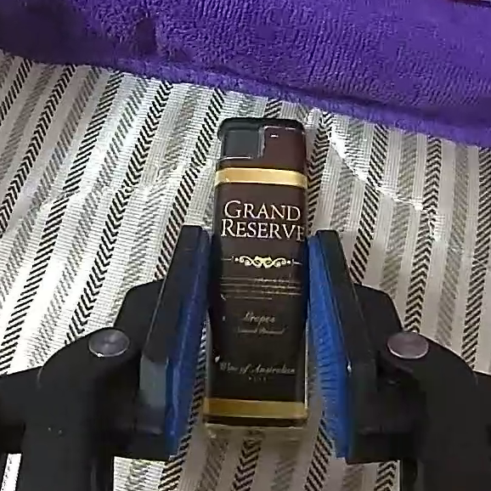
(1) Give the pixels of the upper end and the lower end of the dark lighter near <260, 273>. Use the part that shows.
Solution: <262, 117> and <258, 427>
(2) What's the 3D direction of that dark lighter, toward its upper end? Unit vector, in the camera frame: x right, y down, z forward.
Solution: x=0.02, y=-0.96, z=0.27
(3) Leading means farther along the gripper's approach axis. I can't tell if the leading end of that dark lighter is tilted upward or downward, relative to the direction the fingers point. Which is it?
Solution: up
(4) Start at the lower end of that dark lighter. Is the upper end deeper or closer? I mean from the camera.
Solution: deeper
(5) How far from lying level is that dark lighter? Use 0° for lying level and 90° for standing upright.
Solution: 0 degrees
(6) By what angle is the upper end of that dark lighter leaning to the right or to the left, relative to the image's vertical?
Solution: right by 1 degree
